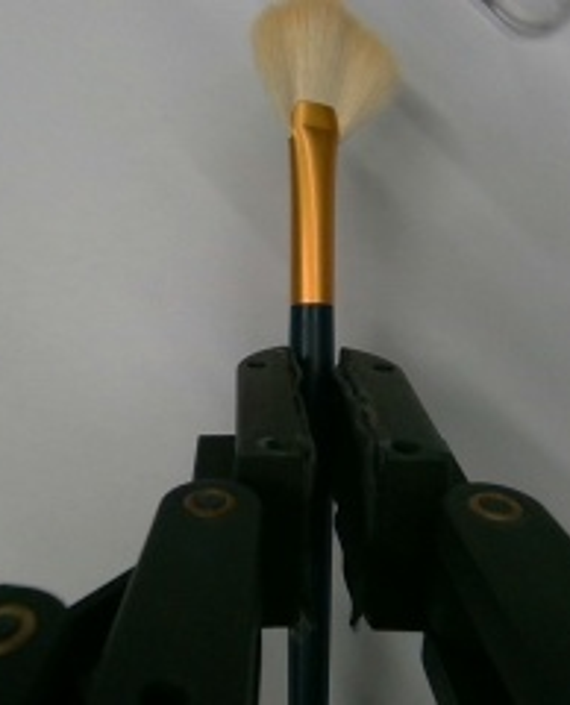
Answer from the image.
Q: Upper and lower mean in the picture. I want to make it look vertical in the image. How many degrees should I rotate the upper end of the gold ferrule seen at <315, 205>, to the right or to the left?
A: turn it 2 degrees right
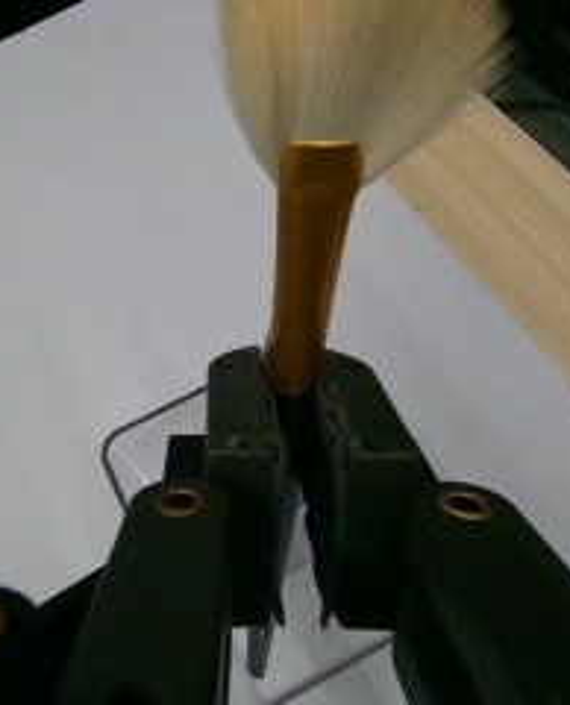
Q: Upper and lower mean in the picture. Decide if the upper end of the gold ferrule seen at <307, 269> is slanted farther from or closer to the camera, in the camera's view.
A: closer
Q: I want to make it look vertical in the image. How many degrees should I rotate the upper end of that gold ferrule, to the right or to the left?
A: turn it 7 degrees left
